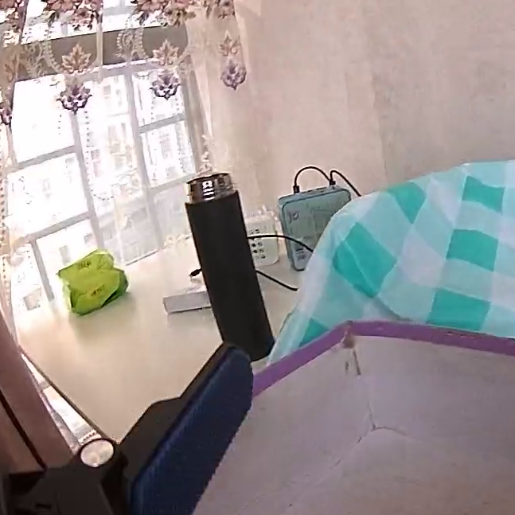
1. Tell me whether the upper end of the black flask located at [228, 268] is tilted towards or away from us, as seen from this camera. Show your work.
Ends: upper [209, 174]; lower [253, 361]
Axis, lower to upper (right, down, forward): [-0.20, -0.94, -0.27]
Result: towards
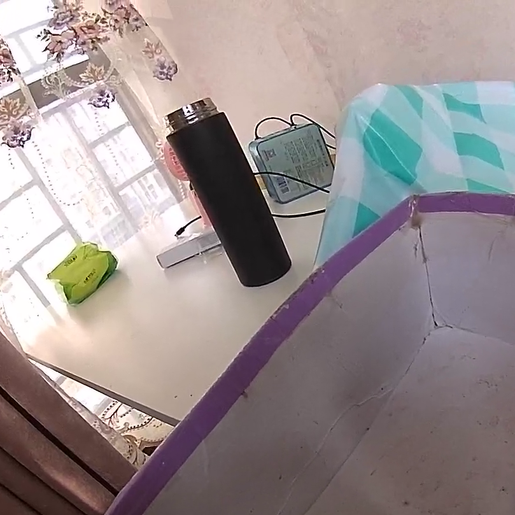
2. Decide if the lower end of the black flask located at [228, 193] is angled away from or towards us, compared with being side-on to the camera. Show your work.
Ends: lower [268, 283]; upper [184, 106]
Axis, upper to lower (right, down, forward): [0.37, 0.87, 0.32]
Result: away
